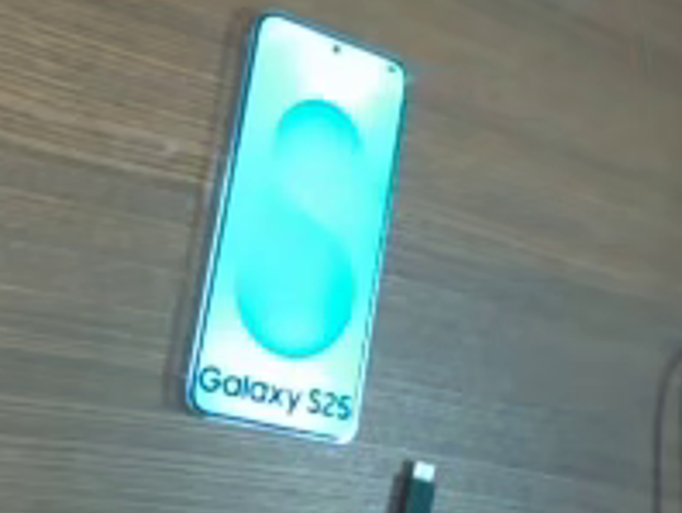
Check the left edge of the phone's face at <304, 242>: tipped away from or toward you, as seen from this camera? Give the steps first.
Normal (right, down, forward): [0.57, -0.04, -0.82]
Result: toward
